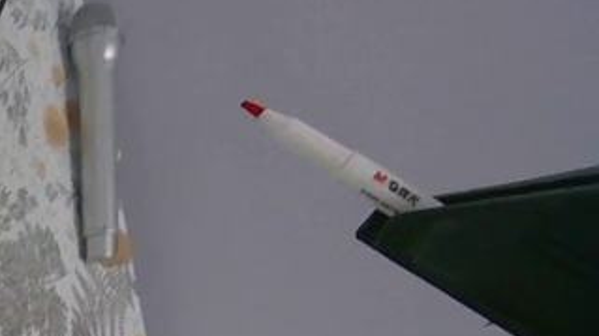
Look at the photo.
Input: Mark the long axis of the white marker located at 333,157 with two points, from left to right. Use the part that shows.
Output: 242,102 and 430,215
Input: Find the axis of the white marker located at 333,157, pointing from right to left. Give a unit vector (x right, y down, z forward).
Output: x=-0.79, y=-0.58, z=-0.19
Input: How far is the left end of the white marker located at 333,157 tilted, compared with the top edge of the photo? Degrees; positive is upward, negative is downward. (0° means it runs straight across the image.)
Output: 31
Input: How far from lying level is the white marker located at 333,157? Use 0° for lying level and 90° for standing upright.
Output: 37 deg
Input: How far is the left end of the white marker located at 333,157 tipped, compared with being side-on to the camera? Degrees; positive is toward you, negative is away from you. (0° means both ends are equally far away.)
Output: 12
